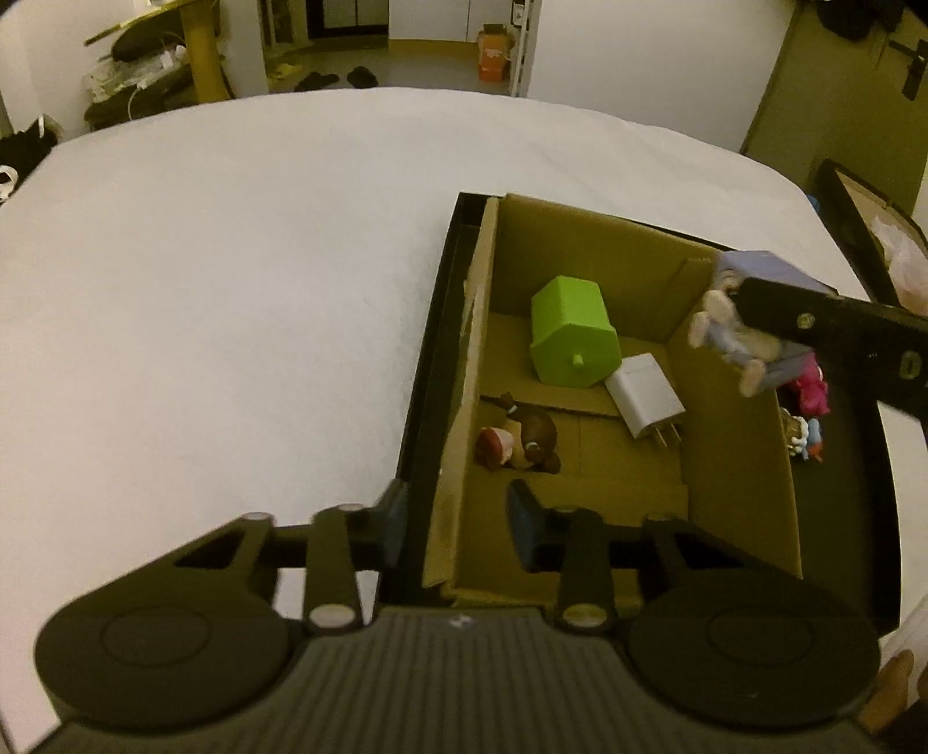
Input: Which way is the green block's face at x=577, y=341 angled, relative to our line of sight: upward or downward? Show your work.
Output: Normal (right, down, forward): [-0.10, 0.71, -0.69]
Result: downward
